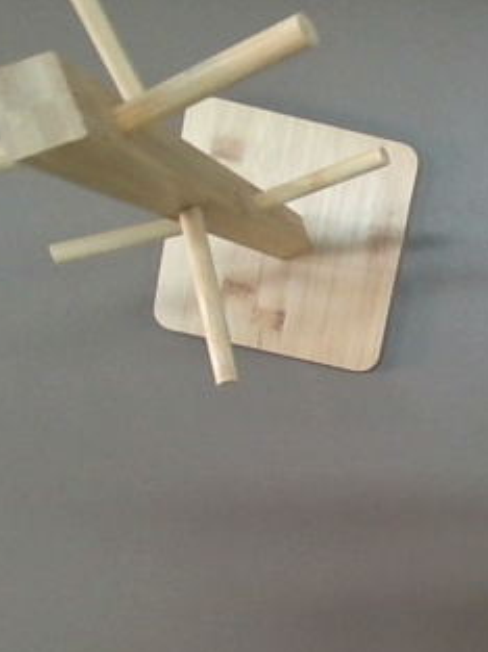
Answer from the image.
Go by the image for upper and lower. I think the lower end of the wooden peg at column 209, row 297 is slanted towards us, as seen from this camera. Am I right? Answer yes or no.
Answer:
Yes.
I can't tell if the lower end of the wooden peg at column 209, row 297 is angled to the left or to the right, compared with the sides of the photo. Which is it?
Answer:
Right.
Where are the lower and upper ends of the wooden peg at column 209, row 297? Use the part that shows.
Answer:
column 228, row 383 and column 190, row 207
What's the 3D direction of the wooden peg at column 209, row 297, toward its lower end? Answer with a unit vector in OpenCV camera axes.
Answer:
[0.17, 0.89, -0.42]
